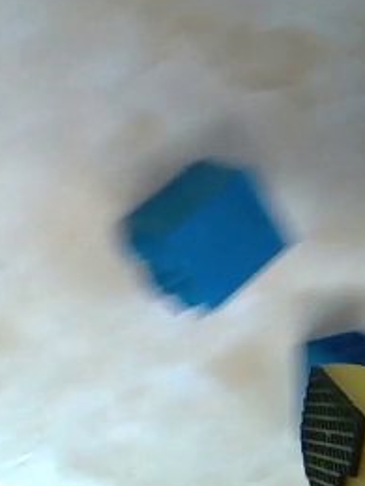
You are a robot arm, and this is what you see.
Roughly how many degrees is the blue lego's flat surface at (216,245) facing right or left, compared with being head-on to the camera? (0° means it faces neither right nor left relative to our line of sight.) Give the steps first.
Normal (right, down, forward): (0.46, 0.19, -0.86)
Result: Right by 31 deg.

